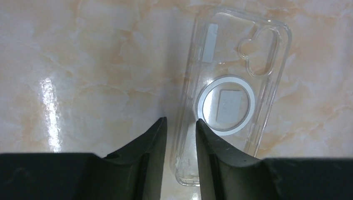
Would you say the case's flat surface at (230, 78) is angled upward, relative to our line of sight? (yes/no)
no
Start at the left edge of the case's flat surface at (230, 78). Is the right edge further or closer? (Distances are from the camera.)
further
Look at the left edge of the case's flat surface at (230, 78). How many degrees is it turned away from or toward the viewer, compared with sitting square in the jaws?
toward by 12 degrees
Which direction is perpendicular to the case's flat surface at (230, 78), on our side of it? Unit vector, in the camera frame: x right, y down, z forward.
[0.19, 0.24, -0.95]
